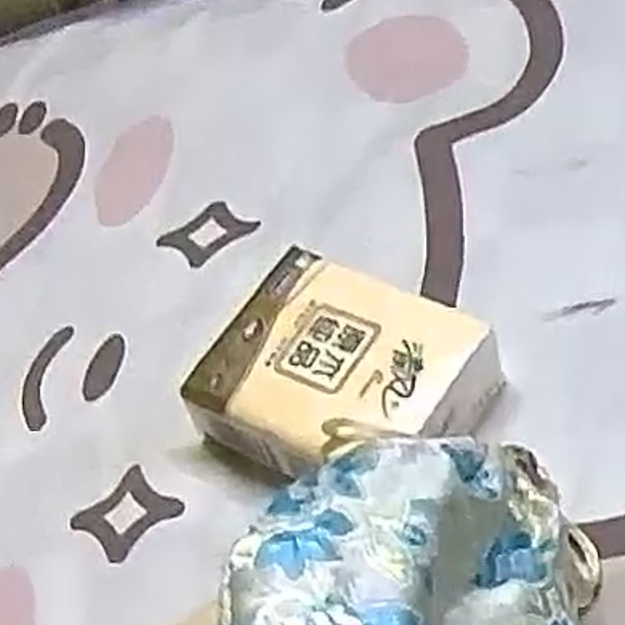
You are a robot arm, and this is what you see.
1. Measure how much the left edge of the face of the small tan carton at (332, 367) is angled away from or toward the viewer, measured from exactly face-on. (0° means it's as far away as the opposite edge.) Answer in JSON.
{"direction": "away", "degrees": 21}
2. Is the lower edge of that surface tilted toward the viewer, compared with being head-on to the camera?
Yes.
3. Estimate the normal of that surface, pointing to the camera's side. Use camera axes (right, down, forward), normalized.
(-0.29, -0.62, -0.73)
